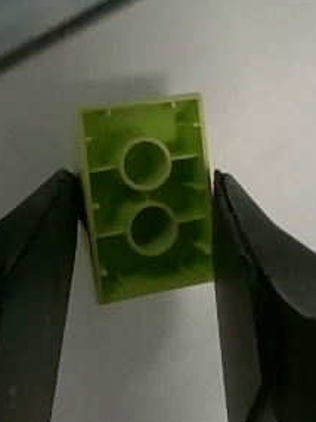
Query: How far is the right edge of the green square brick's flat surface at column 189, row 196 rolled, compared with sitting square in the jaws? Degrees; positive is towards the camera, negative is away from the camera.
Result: -10
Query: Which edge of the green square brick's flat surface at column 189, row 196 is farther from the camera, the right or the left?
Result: Right
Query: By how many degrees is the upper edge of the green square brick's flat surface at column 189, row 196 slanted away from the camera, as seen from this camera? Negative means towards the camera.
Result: -7
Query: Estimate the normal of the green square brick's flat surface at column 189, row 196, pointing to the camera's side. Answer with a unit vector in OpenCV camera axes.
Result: x=0.16, y=0.15, z=-0.98
